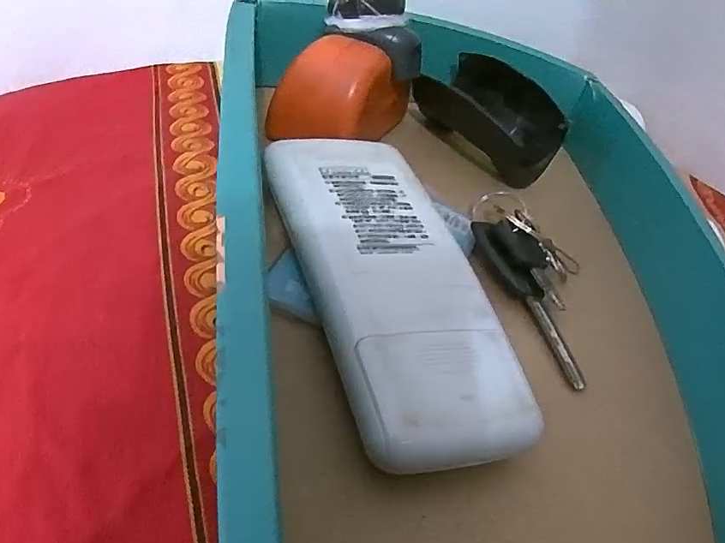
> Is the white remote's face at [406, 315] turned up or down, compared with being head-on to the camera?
Up.
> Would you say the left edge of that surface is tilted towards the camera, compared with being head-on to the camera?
Yes.
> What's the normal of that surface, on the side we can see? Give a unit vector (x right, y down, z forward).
x=0.22, y=-0.66, z=-0.72
